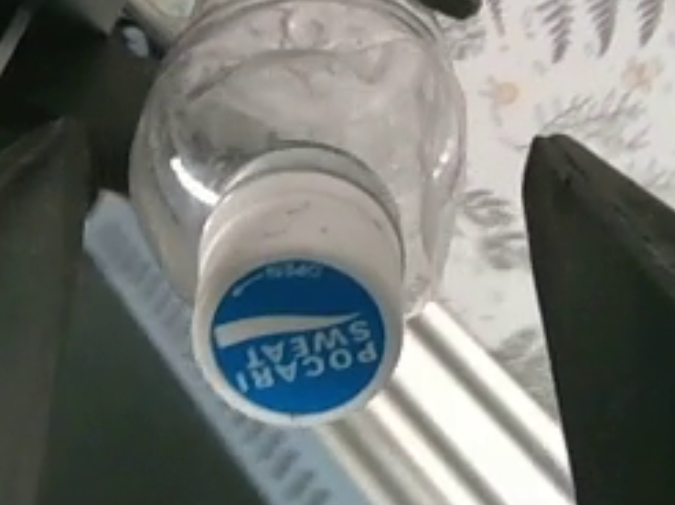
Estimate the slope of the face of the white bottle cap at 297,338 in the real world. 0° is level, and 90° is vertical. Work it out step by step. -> Normal (right, down, forward): (-0.01, 0.42, -0.91)
Up: (-0.59, -0.01, -0.81)
Result: 43 degrees.
